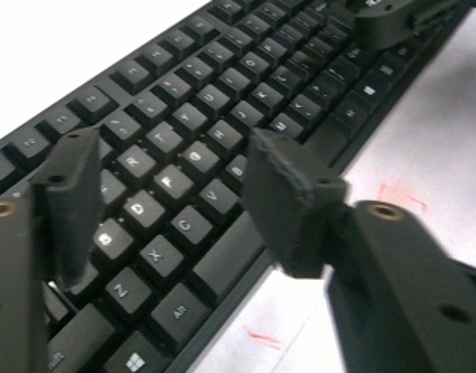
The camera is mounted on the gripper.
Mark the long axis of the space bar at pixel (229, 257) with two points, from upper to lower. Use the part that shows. (257, 219) and (201, 296)
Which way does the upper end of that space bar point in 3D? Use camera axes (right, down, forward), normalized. x=0.51, y=-0.65, z=0.56
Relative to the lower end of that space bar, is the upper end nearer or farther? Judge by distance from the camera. Farther.
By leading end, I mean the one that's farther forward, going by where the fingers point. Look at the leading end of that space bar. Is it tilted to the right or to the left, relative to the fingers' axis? Right.
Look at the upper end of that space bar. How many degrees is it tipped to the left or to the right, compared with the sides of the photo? Right by 36 degrees.
